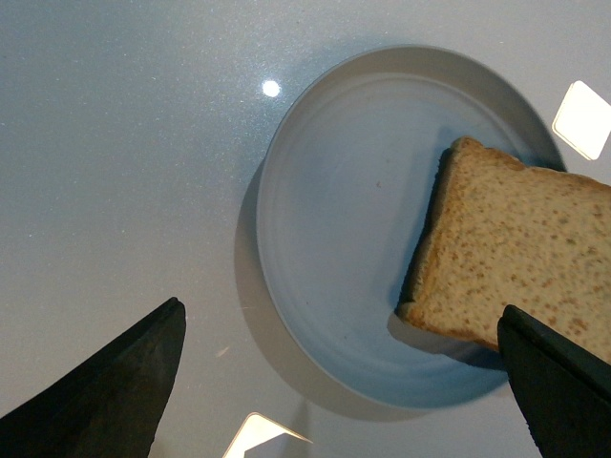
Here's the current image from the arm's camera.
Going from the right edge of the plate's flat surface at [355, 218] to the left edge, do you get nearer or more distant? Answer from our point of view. nearer
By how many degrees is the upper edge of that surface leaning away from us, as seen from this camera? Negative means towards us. 5
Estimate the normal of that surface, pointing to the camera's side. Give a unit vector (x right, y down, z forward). (0.24, -0.05, -0.97)
